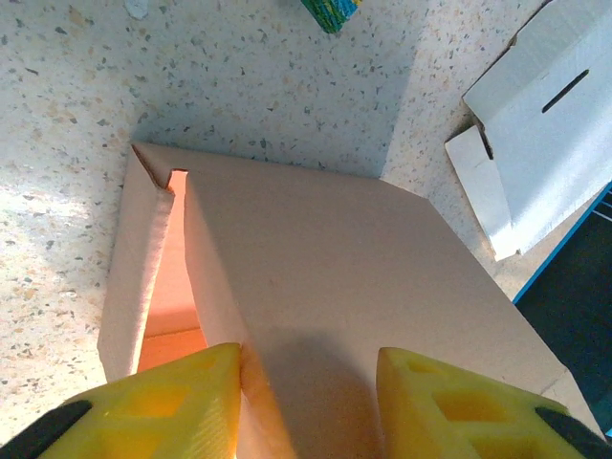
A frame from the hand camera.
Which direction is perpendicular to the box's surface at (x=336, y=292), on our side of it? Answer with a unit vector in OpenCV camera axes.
x=0.44, y=-0.75, z=-0.50

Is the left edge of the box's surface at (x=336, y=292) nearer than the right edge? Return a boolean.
True

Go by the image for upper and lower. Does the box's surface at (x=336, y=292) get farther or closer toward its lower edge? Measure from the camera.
Closer

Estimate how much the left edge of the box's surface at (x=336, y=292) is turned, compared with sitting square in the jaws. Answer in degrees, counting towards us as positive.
27

